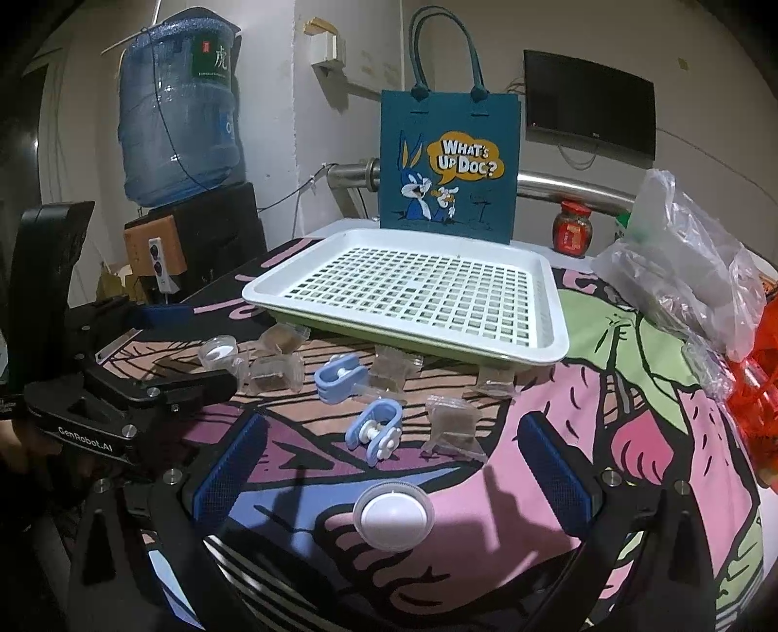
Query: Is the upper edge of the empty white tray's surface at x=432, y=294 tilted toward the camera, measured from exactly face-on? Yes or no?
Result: No.
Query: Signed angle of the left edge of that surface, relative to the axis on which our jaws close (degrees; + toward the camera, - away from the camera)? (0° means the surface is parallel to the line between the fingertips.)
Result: -1
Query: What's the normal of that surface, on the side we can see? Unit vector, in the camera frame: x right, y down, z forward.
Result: (-0.02, -0.85, -0.52)
